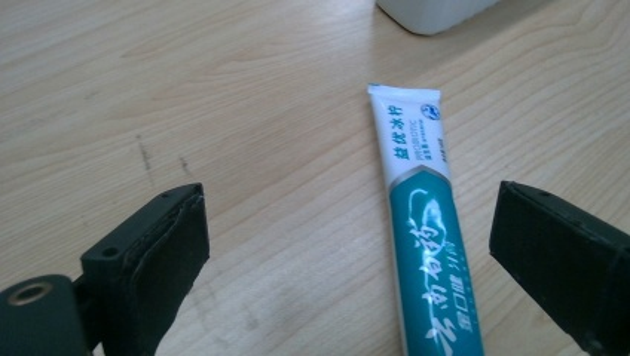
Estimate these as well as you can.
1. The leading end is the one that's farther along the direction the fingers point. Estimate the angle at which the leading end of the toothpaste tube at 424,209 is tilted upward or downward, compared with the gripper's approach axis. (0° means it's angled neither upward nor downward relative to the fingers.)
40 degrees upward
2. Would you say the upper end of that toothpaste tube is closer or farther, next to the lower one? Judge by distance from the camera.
farther
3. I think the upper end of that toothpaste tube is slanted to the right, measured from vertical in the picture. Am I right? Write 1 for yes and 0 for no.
0
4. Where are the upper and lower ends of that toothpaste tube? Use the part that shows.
403,77 and 446,355
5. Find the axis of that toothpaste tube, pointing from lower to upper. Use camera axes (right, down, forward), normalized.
x=0.04, y=-0.85, z=0.53
